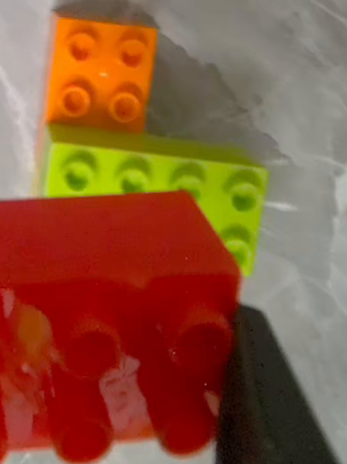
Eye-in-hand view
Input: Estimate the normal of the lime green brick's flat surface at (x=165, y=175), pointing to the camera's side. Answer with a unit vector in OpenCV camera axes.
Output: (0.29, 0.39, -0.87)
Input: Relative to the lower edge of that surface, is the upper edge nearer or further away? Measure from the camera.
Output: Nearer
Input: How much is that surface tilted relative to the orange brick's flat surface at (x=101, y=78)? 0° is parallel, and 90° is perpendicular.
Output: 2°
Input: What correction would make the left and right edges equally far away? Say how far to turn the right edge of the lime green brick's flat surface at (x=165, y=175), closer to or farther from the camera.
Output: Turn it closer to the camera by 18°
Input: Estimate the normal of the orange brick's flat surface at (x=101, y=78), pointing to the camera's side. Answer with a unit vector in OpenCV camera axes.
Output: (0.29, 0.36, -0.89)
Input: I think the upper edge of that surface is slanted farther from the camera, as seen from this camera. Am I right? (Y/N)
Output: N
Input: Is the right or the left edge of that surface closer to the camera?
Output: The left edge
